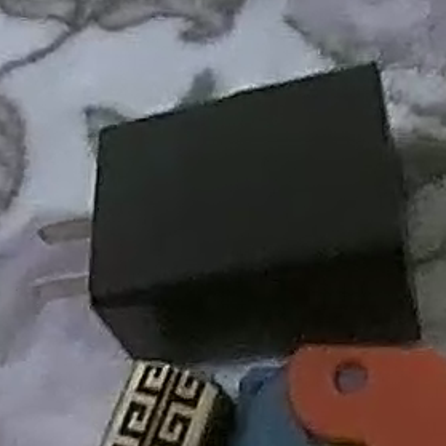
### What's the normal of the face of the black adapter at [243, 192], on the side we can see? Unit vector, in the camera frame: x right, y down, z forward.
[-0.32, -0.53, -0.79]

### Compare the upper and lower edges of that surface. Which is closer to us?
lower

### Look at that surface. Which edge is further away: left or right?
left

